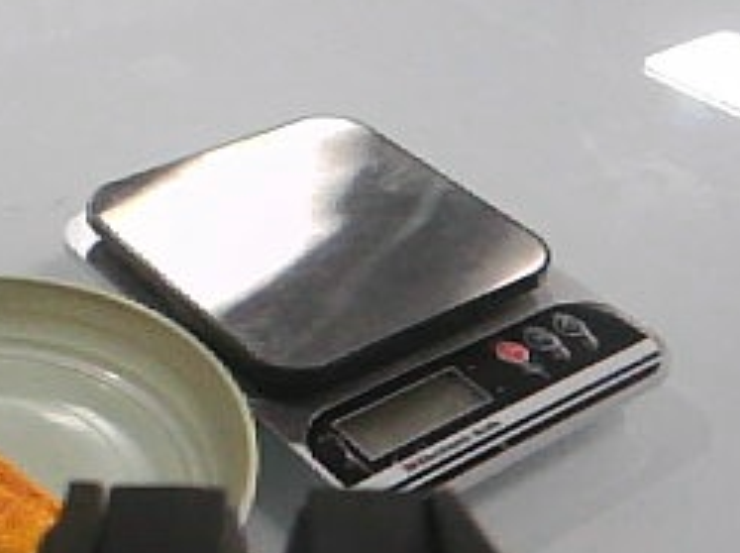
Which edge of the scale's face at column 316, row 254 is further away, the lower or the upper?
upper
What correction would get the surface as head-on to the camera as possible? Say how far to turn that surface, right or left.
turn it 6 degrees left
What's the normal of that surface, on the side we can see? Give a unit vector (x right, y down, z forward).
[0.08, -0.82, -0.56]
